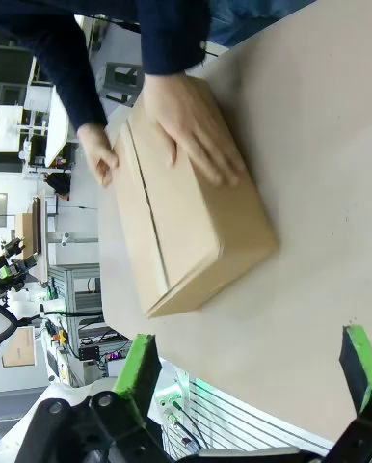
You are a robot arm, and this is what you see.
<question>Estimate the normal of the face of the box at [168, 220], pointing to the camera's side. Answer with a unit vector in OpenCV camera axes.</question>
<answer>[-0.84, -0.01, -0.53]</answer>
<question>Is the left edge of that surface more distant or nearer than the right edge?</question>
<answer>More distant</answer>
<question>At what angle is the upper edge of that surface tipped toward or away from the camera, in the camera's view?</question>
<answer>Away by 3 degrees</answer>
